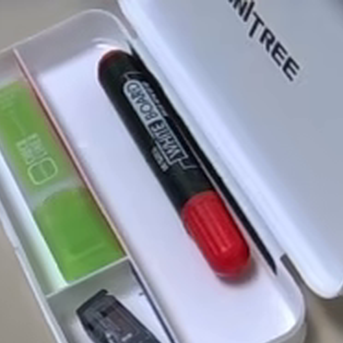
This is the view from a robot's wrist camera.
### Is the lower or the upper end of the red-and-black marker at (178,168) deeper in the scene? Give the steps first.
Ends: upper (112,50); lower (239,275)
Axis, lower to upper (right, down, forward): (-0.39, -0.67, 0.63)
Result: the upper end

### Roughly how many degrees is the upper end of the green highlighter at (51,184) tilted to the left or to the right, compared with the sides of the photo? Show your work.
Ends: upper (1,88); lower (96,271)
Result: 28 degrees to the left

